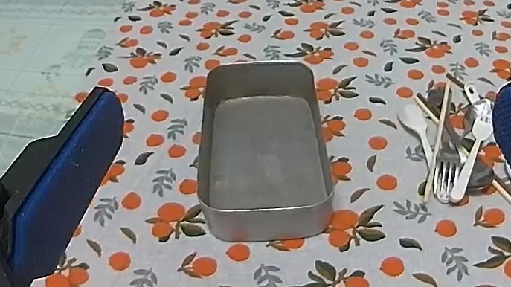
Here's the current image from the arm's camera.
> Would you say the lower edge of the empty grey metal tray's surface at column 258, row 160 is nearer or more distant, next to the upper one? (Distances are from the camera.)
Nearer
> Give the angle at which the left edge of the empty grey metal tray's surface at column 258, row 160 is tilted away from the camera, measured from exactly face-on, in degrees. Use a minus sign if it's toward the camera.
5
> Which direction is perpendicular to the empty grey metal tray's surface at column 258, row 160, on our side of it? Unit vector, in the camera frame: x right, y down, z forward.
(-0.07, -0.66, -0.75)
